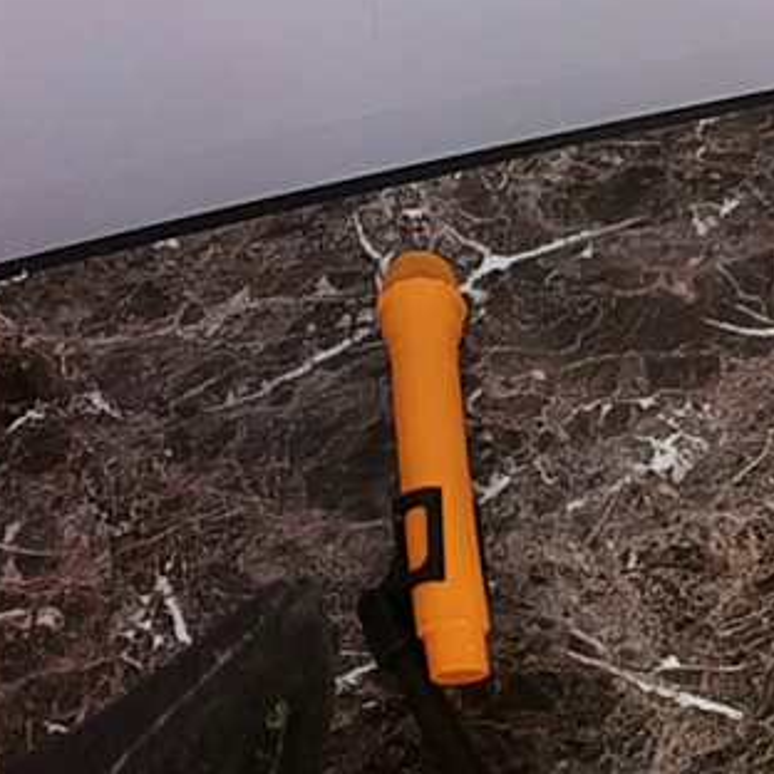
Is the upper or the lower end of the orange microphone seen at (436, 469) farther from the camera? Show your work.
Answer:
Ends: lower (465, 685); upper (418, 253)
Axis, upper to lower (right, down, forward): [0.03, 0.82, -0.57]
Result: the upper end
